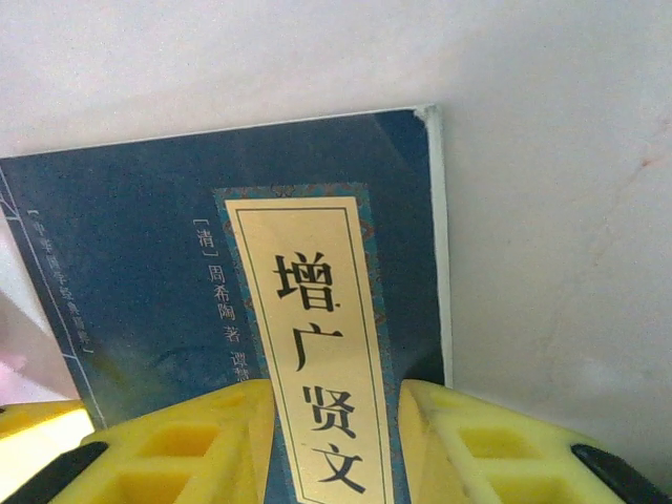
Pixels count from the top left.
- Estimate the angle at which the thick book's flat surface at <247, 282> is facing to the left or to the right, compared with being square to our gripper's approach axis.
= left by 22°
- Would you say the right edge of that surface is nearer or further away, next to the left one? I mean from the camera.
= nearer
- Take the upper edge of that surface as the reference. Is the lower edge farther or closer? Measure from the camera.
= farther
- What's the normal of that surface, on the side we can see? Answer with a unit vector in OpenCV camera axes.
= [-0.38, 0.39, -0.84]
